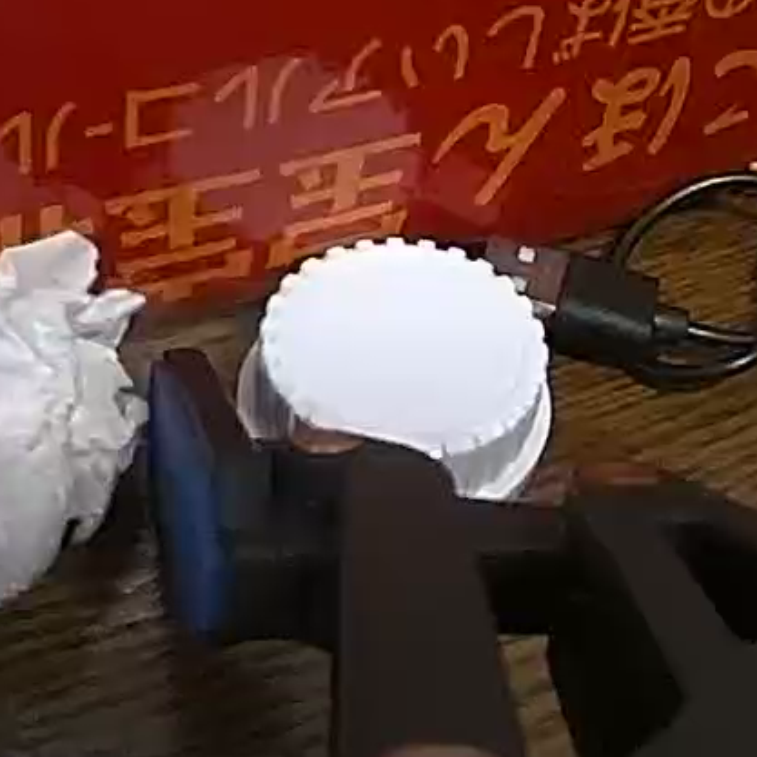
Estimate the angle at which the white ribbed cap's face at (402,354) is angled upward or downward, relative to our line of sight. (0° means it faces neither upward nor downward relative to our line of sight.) Up by 40°.
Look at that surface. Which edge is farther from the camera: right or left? Right.
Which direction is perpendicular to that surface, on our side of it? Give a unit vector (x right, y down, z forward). [0.15, -0.62, -0.77]
